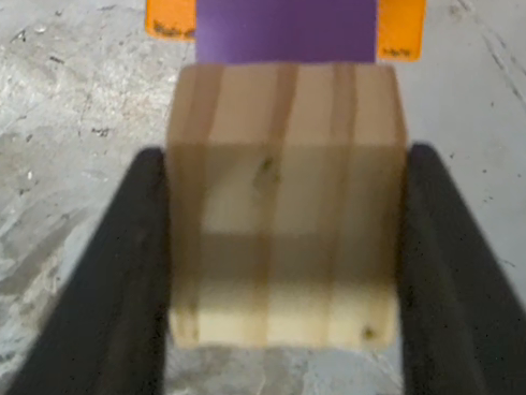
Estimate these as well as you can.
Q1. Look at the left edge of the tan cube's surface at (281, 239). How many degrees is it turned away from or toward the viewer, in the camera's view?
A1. 1° away from the viewer.

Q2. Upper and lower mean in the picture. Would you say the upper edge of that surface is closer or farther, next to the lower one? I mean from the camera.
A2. Closer.

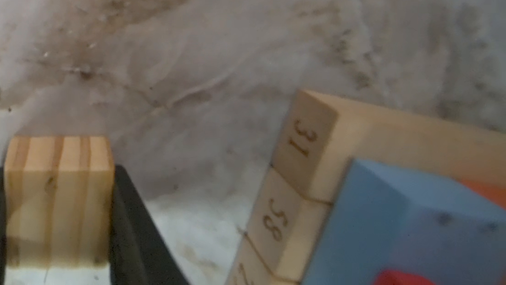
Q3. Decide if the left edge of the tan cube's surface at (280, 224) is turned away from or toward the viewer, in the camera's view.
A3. Away from the viewer.

